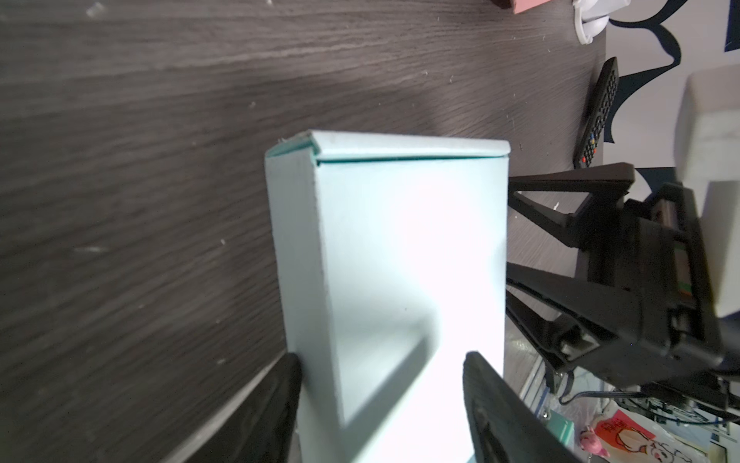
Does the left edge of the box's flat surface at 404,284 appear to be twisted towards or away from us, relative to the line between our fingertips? towards
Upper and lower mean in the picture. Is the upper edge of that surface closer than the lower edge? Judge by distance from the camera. yes
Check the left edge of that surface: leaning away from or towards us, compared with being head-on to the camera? towards
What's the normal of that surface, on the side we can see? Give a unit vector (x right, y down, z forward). x=0.58, y=0.11, z=-0.81
